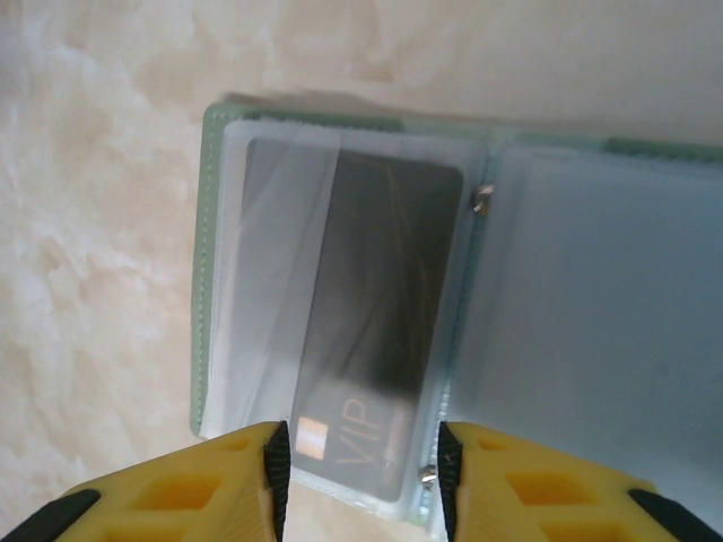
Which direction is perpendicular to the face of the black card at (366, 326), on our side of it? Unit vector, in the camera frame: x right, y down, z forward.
(-0.39, 0.19, -0.90)

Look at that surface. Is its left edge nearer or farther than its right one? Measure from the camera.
farther

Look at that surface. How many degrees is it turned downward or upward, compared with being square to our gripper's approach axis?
up by 14°

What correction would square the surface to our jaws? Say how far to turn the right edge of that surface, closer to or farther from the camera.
turn it farther from the camera by 23°

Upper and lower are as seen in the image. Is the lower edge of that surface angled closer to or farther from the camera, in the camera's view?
farther

